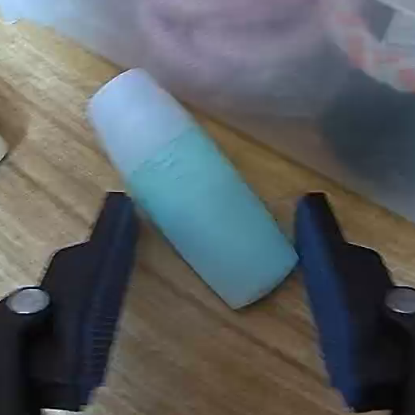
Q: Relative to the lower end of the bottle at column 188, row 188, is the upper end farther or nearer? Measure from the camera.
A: farther
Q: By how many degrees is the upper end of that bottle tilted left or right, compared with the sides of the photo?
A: left by 37°
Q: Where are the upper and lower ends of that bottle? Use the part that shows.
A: column 109, row 81 and column 269, row 292
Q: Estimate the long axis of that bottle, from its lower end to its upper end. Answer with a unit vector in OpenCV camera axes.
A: [-0.60, -0.79, 0.14]
